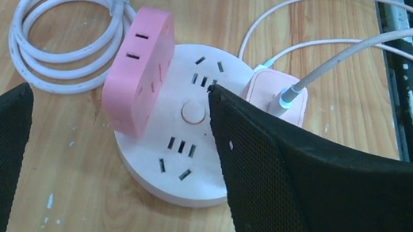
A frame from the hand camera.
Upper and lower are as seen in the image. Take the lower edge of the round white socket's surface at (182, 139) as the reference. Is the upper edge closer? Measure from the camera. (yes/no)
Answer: no
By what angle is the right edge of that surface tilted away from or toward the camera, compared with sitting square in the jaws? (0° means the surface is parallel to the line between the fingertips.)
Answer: toward the camera by 4 degrees
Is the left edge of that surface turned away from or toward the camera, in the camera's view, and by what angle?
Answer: toward the camera by 5 degrees
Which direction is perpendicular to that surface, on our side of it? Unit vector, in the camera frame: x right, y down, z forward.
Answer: x=0.14, y=-0.34, z=-0.93
